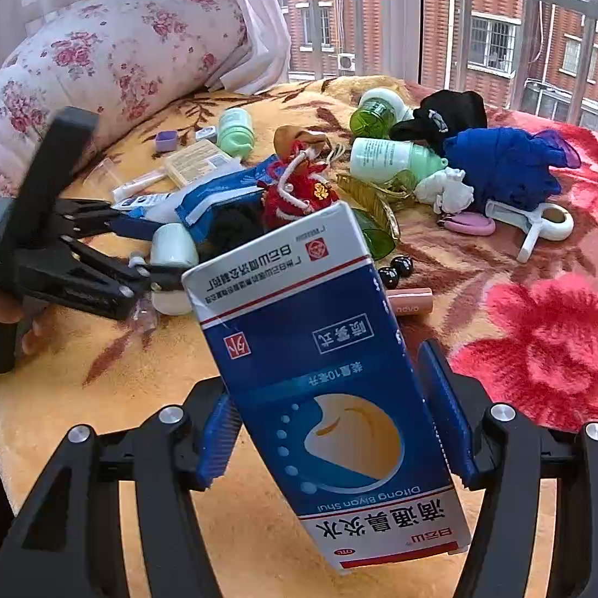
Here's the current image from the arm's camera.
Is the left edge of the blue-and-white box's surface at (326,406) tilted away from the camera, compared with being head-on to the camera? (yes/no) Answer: yes
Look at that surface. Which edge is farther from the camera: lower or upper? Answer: the lower edge
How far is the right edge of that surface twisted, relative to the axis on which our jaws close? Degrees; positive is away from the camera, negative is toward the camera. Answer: -6
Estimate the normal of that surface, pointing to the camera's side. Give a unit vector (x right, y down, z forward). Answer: (-0.21, 0.09, -0.97)
